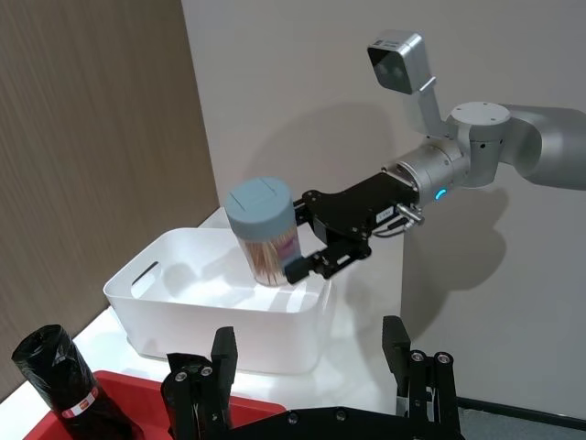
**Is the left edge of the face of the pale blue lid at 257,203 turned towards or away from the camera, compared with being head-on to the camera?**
Away.

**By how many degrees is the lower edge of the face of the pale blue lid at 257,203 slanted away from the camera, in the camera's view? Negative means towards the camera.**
-46

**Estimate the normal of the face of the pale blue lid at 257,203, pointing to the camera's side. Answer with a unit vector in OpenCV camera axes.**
(-0.15, -0.67, -0.73)

